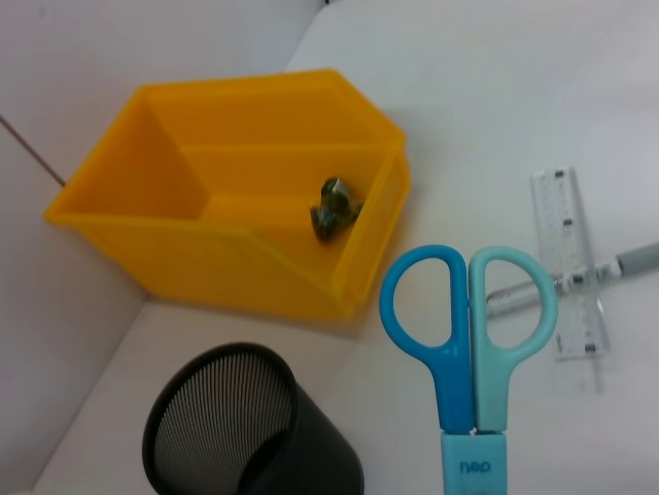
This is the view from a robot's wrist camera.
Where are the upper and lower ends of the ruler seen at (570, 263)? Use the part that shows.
(549, 170) and (591, 358)

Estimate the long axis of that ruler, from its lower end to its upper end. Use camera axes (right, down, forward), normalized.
(0.12, -0.69, 0.72)

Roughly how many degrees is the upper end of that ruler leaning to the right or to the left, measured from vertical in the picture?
To the left by 13°.

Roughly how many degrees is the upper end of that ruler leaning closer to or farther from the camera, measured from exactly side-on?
Farther from the camera by 45°.

